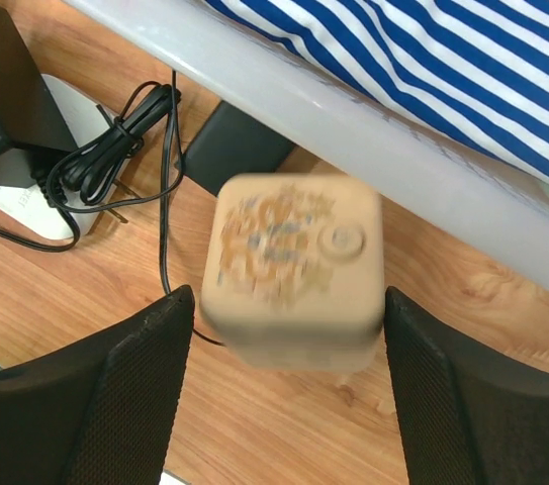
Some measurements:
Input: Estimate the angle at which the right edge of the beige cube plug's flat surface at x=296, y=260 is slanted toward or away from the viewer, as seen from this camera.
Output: toward by 6 degrees
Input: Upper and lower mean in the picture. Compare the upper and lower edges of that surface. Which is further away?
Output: upper
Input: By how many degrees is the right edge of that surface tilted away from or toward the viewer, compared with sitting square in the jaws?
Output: toward by 5 degrees
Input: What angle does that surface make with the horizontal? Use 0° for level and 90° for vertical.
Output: 28 degrees
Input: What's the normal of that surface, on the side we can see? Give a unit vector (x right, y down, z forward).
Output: x=-0.15, y=-0.36, z=-0.92
